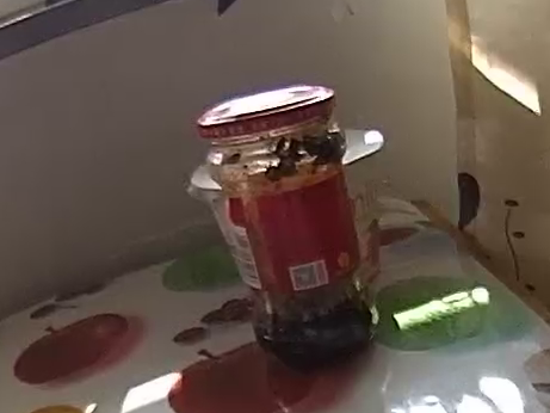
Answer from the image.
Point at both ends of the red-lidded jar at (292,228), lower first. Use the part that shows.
(322,366) and (260,91)

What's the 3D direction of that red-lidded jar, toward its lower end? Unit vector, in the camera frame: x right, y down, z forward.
(0.21, 0.94, 0.26)

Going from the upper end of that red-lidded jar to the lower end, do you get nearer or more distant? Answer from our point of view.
More distant

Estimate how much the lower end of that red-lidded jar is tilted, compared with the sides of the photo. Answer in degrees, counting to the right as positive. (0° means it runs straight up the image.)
13

